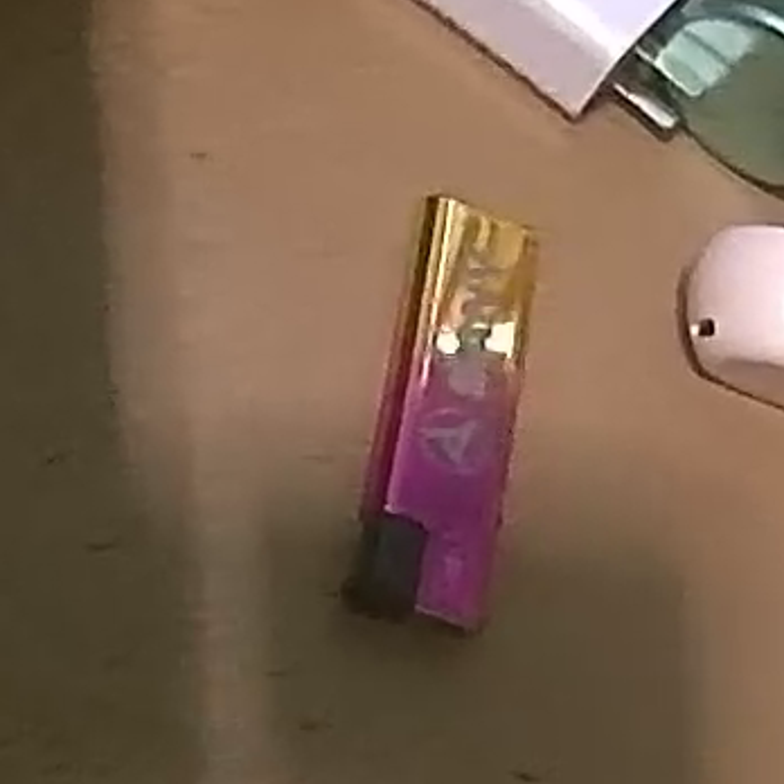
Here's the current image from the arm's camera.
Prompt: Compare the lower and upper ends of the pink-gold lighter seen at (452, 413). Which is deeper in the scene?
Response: the upper end

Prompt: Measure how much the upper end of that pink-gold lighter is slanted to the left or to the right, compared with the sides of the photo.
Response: 8° to the right

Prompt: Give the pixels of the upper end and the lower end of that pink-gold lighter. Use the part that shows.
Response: (479, 202) and (416, 624)

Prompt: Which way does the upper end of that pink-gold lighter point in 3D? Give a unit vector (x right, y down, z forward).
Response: (0.17, -0.85, 0.49)

